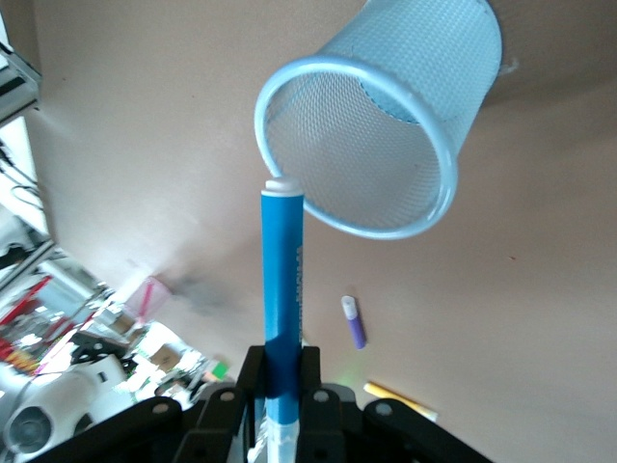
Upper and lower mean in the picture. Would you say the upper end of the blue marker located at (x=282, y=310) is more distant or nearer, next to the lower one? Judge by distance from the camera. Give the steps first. Ends: upper (x=282, y=177); lower (x=283, y=462)
Axis, lower to upper (right, down, forward): (0.02, -0.96, -0.29)
Result: nearer
